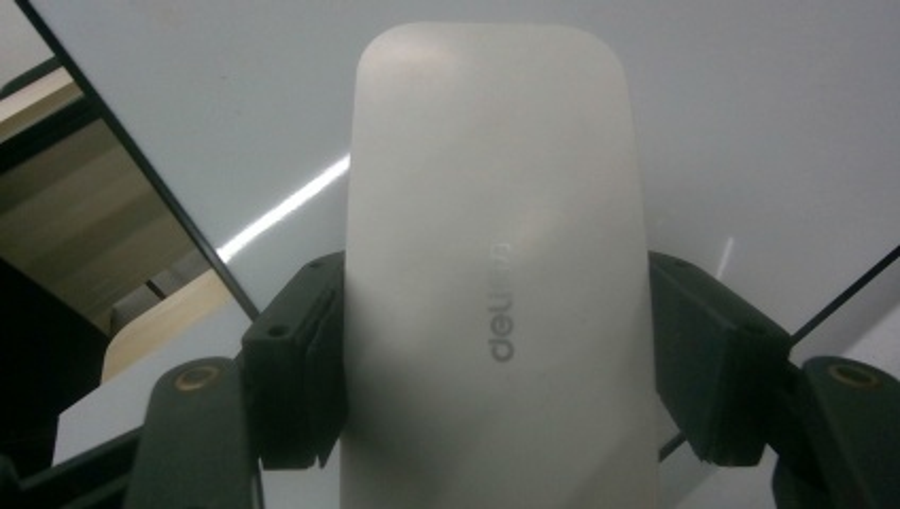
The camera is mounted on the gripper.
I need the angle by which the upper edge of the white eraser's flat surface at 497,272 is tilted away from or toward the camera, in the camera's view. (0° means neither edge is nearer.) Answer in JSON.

{"direction": "away", "degrees": 9}

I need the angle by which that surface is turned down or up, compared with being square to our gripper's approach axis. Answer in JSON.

{"direction": "up", "degrees": 29}

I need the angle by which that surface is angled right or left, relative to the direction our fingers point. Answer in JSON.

{"direction": "right", "degrees": 2}

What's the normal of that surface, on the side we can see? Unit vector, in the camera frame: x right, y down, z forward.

(0.02, -0.19, -0.98)

